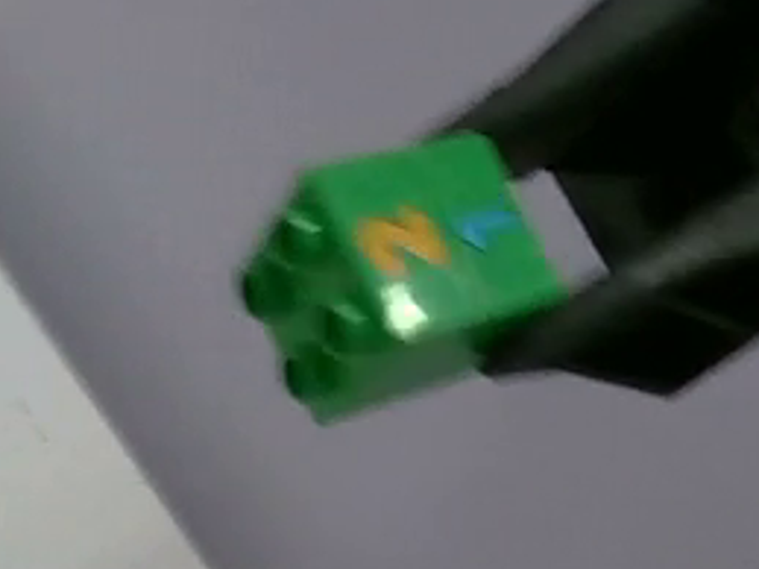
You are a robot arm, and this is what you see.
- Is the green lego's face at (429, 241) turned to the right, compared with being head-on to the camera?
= yes
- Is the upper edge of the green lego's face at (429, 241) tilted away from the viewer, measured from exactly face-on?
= yes
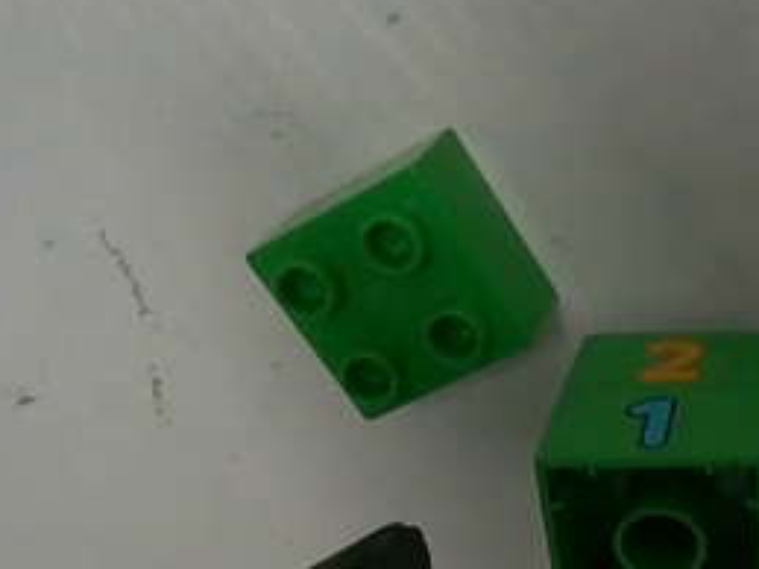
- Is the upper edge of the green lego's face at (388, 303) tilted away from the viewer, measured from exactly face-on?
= no
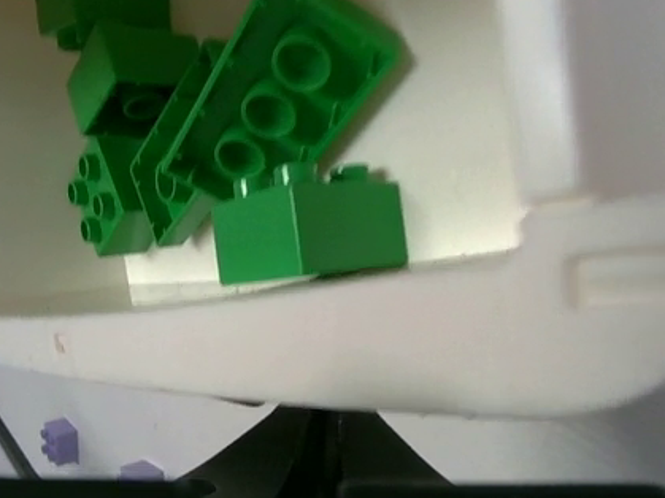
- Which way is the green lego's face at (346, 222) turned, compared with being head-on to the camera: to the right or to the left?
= right
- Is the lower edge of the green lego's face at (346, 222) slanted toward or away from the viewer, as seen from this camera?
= toward
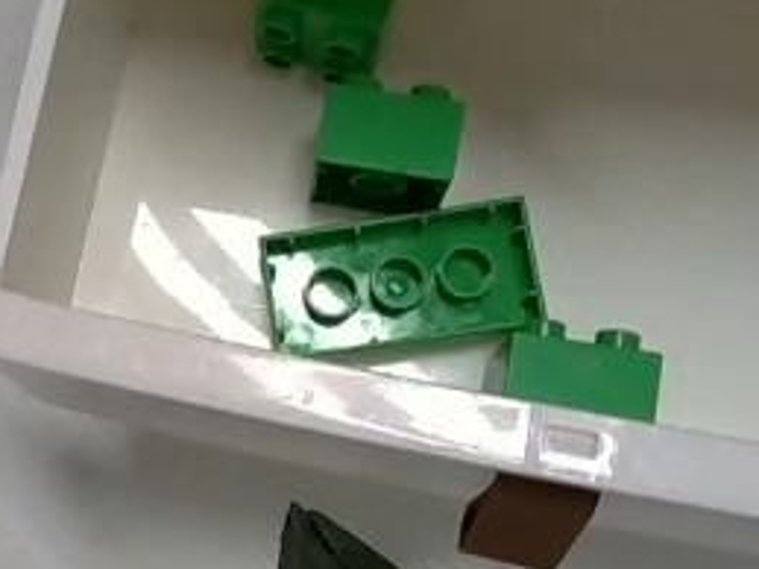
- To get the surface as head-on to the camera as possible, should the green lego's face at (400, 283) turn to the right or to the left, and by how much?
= turn it left by 5°
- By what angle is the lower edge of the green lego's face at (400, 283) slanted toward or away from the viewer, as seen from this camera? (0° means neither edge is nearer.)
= toward by 11°
